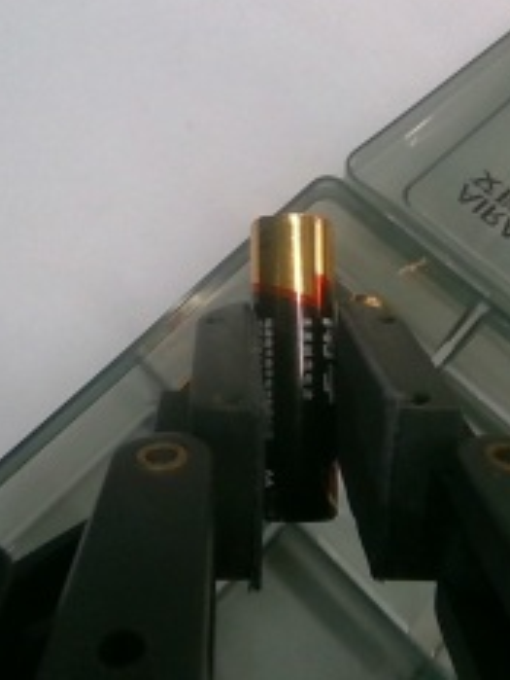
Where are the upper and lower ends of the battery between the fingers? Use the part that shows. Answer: (288, 214) and (304, 521)
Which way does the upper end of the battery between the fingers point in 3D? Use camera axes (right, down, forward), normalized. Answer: [-0.04, -0.99, 0.12]
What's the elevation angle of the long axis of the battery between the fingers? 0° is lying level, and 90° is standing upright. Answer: 13 degrees.
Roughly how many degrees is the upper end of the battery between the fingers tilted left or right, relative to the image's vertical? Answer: 3 degrees left.
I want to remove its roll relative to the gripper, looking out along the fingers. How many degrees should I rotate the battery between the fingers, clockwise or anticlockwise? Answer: Turn it 3 degrees clockwise.
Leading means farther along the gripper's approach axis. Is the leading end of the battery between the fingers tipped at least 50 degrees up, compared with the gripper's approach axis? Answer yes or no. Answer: Yes.
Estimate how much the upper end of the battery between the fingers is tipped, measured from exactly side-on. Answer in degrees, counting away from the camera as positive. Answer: 5
